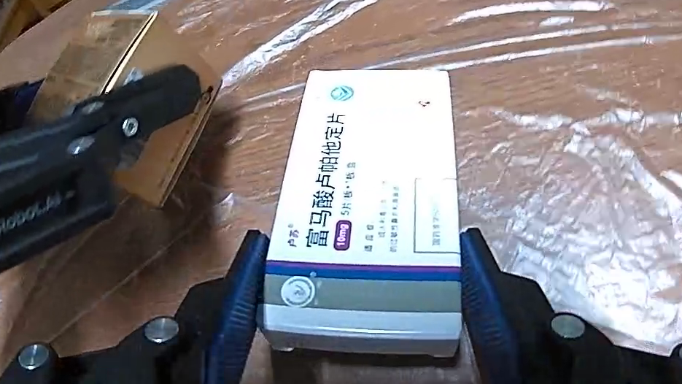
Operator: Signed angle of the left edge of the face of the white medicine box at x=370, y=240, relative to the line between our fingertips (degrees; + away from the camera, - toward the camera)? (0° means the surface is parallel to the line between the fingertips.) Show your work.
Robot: Normal (right, down, forward): x=-0.10, y=-0.47, z=-0.88
Line between the fingertips: x=1.00, y=0.01, z=-0.05
Result: 3
